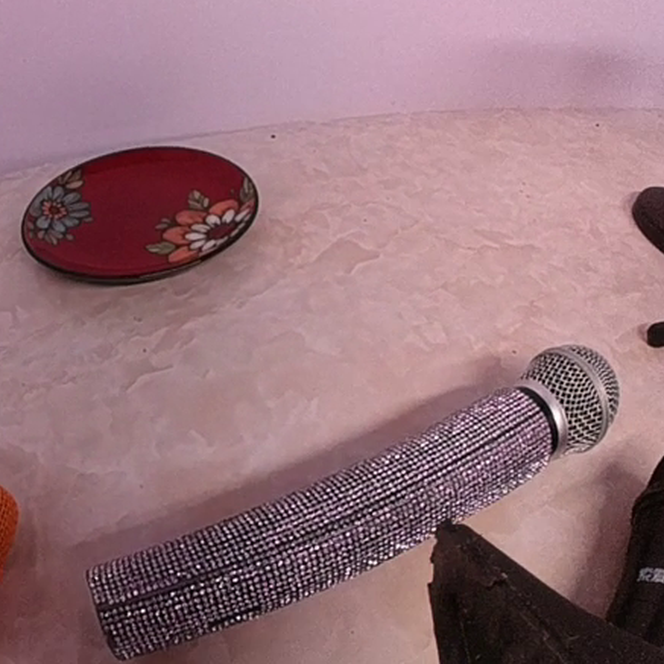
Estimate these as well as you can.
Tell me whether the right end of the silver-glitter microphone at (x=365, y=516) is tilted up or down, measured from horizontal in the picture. Up
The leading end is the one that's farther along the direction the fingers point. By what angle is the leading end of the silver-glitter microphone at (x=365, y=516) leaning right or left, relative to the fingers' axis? Right by 74 degrees
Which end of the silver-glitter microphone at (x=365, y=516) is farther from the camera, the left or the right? The right end
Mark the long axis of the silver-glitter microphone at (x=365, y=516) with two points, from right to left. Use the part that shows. (x=612, y=370) and (x=98, y=617)
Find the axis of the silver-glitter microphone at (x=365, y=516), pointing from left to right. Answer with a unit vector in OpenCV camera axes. [0.87, -0.33, 0.36]
